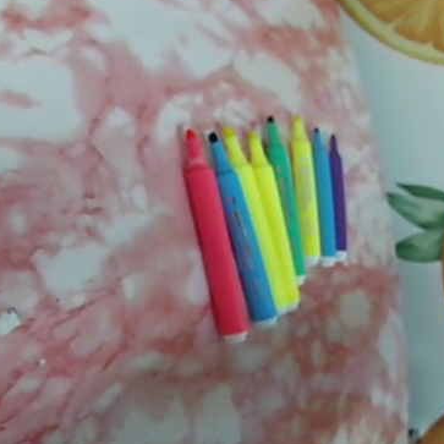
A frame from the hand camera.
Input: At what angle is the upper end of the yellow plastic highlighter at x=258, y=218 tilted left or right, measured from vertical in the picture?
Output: 17 deg left
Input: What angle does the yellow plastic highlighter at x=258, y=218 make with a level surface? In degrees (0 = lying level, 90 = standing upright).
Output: 3 deg
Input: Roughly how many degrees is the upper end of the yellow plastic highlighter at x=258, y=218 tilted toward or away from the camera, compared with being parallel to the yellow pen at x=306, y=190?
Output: 19 deg toward the camera
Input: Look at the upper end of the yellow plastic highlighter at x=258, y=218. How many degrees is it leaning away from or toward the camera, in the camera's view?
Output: 5 deg toward the camera
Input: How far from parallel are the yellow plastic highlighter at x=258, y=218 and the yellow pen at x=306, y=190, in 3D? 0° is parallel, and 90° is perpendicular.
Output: 22 deg
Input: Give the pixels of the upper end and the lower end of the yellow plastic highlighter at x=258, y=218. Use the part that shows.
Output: x=228, y=126 and x=284, y=311
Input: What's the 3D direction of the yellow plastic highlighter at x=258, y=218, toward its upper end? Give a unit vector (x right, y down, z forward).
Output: [-0.29, -0.95, -0.07]
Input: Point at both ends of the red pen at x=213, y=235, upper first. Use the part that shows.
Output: x=189, y=130 and x=234, y=342
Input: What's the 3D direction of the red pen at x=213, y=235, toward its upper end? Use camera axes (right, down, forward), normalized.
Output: [-0.19, -0.98, -0.06]
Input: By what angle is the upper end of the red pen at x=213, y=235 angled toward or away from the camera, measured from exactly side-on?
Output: 5 deg toward the camera
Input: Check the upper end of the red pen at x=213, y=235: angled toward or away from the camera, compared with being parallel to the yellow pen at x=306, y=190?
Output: toward the camera
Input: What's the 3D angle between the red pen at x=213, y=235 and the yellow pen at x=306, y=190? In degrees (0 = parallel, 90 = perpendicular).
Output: 19 deg
